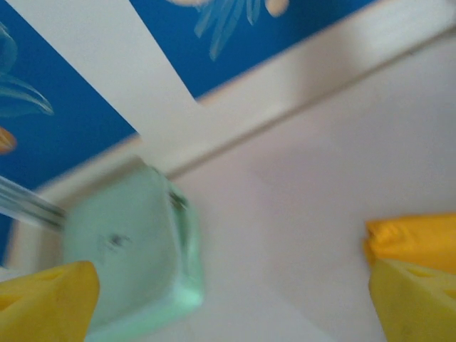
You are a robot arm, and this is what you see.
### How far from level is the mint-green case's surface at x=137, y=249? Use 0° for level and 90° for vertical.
0 degrees

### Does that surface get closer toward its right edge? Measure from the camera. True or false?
true

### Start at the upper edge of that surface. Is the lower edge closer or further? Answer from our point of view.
closer

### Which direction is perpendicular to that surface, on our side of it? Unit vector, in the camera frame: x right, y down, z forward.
x=-0.37, y=-0.51, z=-0.78

